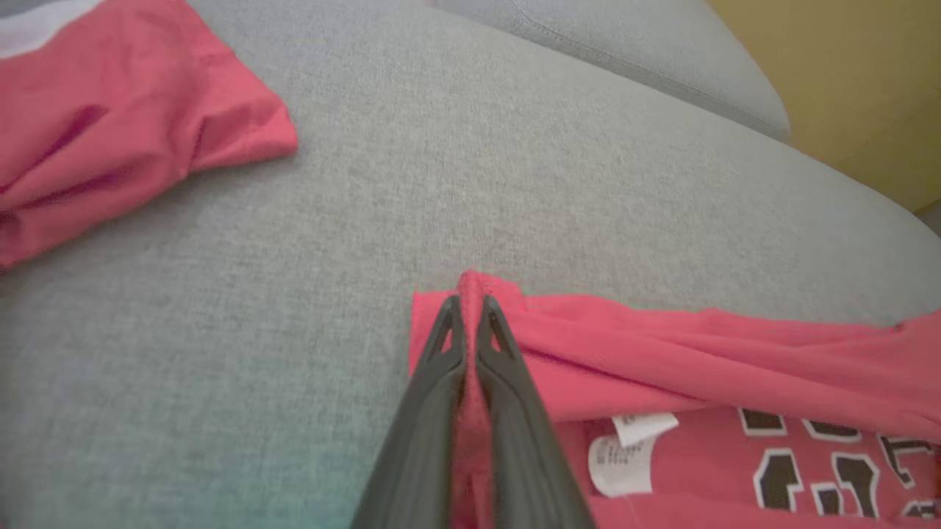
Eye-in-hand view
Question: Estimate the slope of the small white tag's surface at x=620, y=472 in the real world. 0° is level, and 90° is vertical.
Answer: 9 degrees

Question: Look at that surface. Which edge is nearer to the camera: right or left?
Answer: left

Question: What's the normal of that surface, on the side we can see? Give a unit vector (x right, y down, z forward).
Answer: (0.34, -0.35, -0.87)

